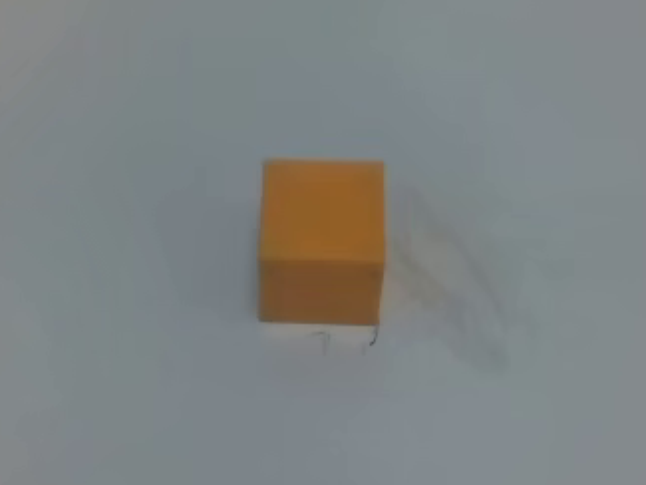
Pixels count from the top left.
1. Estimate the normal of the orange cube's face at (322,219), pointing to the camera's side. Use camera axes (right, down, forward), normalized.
x=0.03, y=-0.55, z=-0.84
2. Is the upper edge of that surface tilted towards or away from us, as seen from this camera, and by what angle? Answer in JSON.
{"direction": "away", "degrees": 34}
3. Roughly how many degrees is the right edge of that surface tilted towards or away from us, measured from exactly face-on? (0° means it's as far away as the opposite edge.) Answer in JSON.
{"direction": "away", "degrees": 2}
